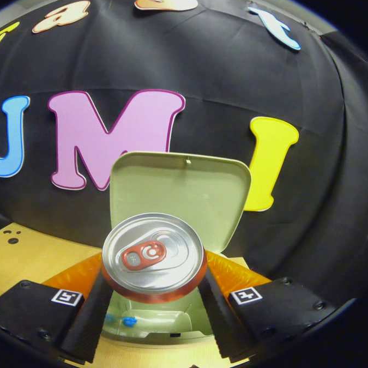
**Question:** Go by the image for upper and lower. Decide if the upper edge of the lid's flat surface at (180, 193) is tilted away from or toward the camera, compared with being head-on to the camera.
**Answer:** Toward the camera.

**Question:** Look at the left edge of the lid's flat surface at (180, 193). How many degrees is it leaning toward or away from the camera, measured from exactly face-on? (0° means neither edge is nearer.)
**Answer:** Toward the camera by 6 deg.

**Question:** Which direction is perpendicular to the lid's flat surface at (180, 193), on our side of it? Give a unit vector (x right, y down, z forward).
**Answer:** (0.11, 0.31, -0.95)

